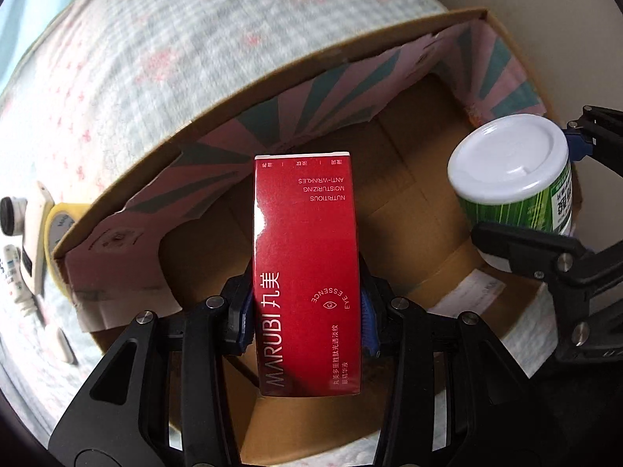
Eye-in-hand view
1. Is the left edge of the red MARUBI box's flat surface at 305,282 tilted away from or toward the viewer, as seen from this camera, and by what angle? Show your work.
Normal (right, down, forward): [0.03, -0.12, -0.99]
Result: 0°
